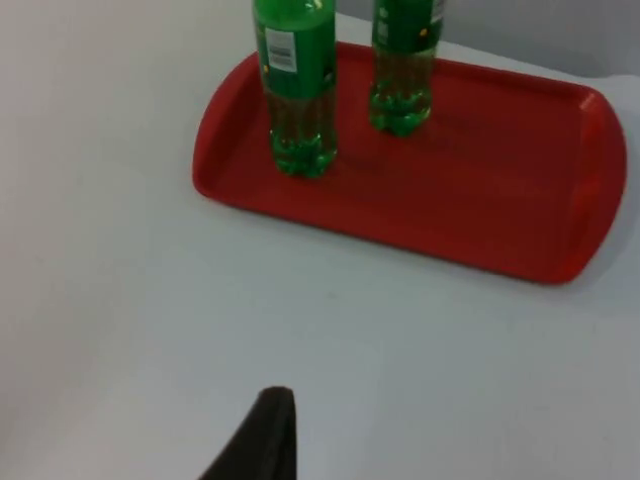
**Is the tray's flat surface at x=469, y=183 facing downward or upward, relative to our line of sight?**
Upward.

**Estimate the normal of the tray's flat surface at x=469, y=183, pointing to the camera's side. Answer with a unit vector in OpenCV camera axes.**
(-0.04, -0.63, -0.78)

